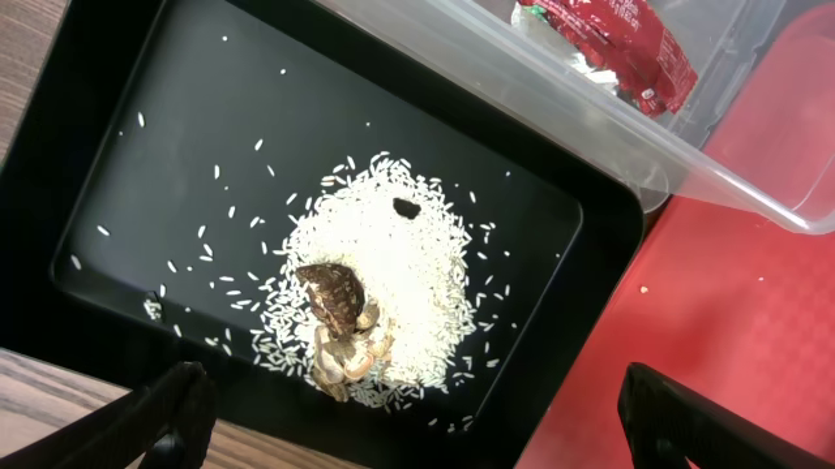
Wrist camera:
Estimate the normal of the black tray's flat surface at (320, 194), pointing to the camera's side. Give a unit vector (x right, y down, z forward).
[0.17, 0.17, -0.97]
